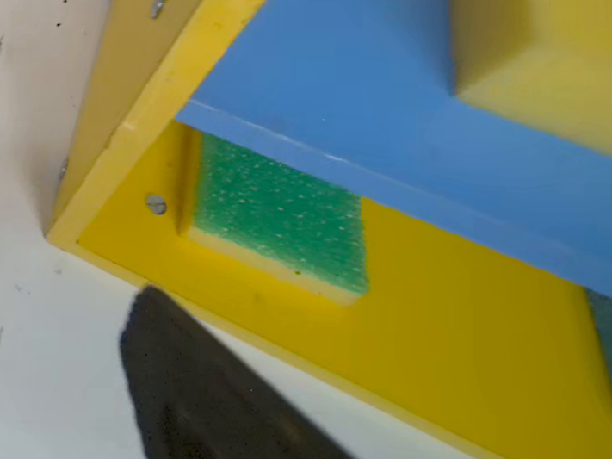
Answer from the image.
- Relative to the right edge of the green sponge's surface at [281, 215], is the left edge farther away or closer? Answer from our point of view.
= closer
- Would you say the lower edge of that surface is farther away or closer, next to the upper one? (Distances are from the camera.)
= closer
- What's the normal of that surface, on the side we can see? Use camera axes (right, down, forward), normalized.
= x=0.51, y=-0.35, z=-0.79
